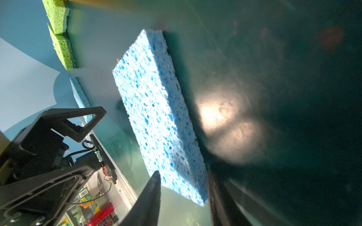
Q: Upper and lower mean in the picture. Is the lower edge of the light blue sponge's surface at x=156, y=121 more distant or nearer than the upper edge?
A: More distant.
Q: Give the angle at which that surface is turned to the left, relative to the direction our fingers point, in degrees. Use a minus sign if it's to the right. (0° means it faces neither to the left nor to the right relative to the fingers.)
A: 42
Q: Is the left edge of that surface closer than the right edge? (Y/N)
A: N
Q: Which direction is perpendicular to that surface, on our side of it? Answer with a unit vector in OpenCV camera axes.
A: (-0.67, 0.32, -0.68)
